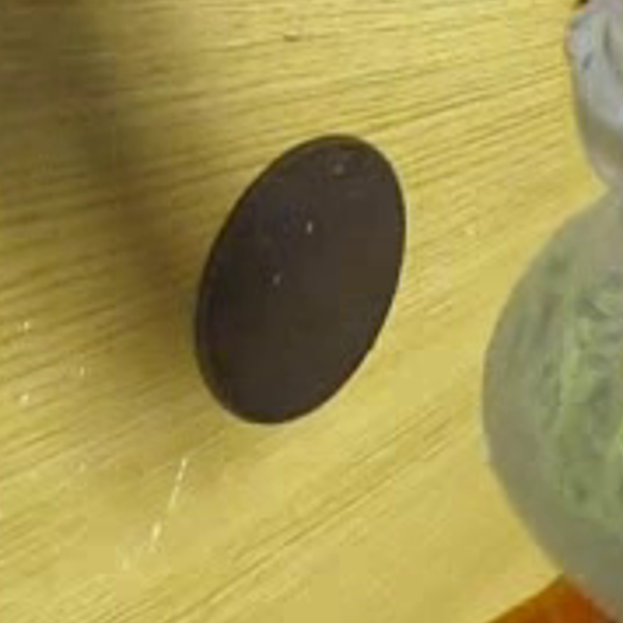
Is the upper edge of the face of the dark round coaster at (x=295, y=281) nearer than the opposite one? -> yep
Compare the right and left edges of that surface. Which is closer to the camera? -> left
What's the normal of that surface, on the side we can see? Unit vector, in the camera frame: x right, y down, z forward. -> [0.78, 0.33, -0.53]
